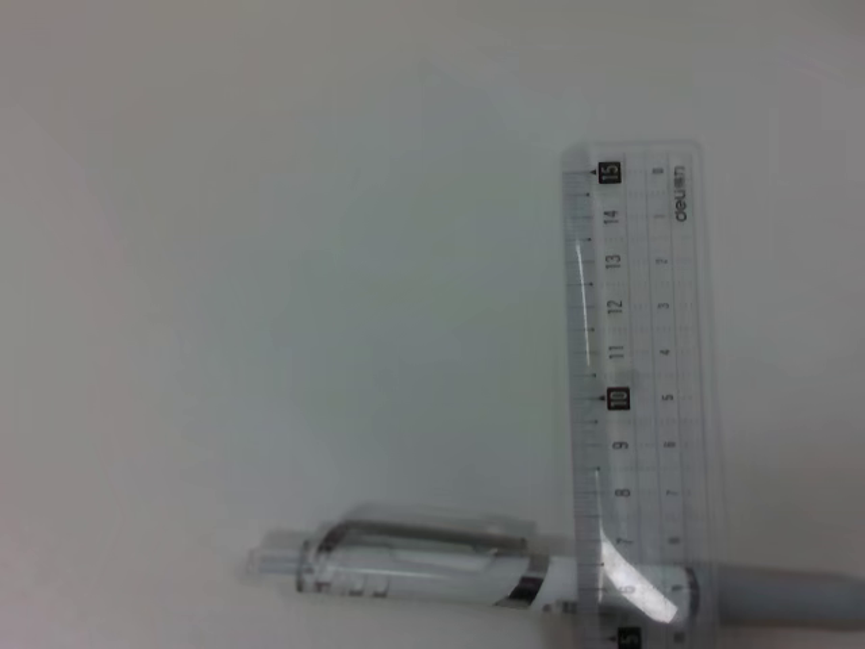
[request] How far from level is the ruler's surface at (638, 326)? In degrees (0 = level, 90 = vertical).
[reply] 2 degrees
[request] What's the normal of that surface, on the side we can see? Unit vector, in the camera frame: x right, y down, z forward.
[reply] (0.04, -0.06, -1.00)
